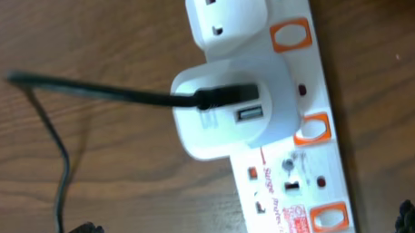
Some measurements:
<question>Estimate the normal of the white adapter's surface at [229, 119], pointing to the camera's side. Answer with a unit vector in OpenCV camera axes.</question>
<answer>x=-0.41, y=0.17, z=-0.90</answer>
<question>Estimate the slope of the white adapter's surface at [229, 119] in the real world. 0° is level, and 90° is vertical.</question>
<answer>3 degrees.</answer>
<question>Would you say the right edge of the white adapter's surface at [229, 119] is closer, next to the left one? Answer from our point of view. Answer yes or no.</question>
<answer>Yes.</answer>
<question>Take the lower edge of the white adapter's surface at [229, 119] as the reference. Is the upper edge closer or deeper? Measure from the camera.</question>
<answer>Closer.</answer>
